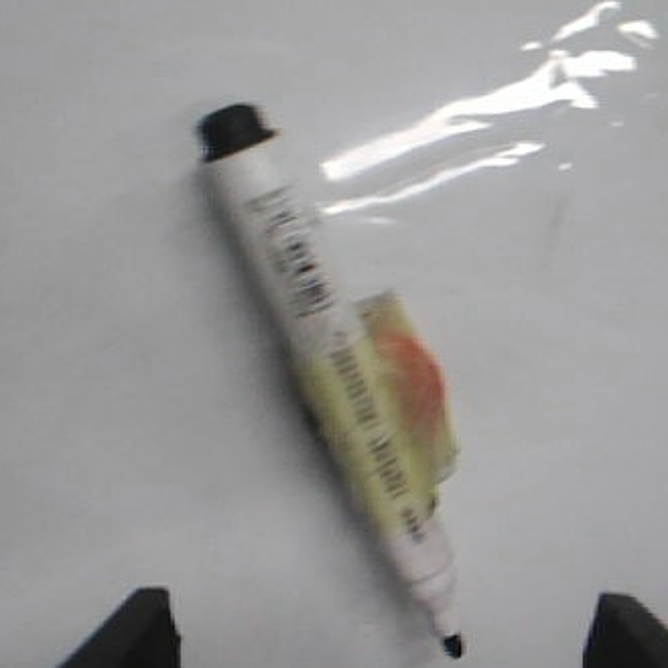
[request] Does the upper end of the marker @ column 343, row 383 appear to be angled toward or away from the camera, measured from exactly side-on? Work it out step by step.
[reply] Ends: upper column 223, row 108; lower column 462, row 655
Axis, lower to upper (right, down, forward): x=-0.38, y=-0.87, z=-0.31
Result: Toward.
